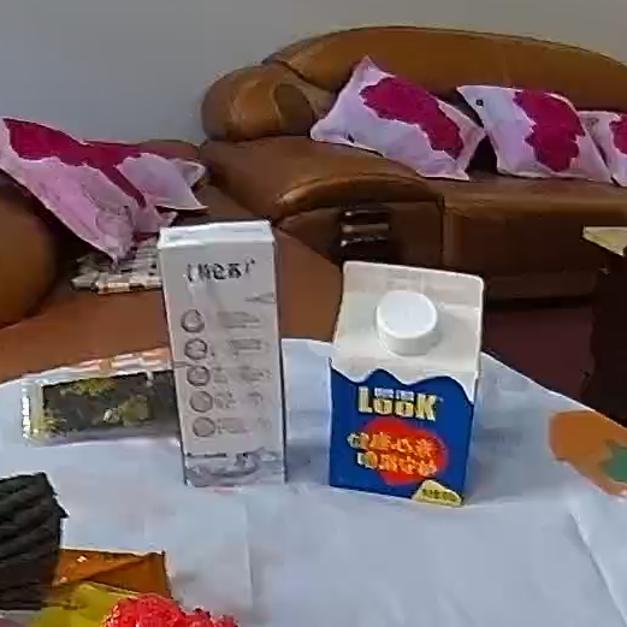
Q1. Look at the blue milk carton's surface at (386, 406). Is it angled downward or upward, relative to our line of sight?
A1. Downward

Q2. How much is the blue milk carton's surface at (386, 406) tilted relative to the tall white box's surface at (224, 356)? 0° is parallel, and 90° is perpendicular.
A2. 17 degrees

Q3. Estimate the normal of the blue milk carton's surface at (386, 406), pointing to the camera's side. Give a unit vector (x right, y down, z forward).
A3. x=-0.19, y=0.35, z=-0.92

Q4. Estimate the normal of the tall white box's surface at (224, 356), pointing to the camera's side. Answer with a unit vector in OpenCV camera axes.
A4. x=0.11, y=0.33, z=-0.94

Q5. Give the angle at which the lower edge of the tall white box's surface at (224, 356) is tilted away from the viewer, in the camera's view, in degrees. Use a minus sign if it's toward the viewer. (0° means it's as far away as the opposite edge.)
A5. 23

